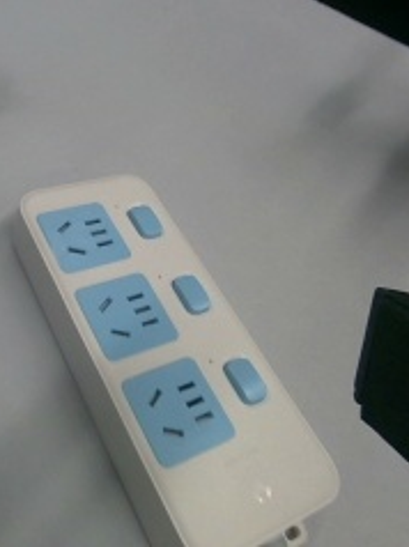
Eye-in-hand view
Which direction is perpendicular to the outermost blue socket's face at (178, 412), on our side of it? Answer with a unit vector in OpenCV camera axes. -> (0.40, -0.56, -0.72)
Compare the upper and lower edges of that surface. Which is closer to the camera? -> the lower edge
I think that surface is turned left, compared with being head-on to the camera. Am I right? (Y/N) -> N
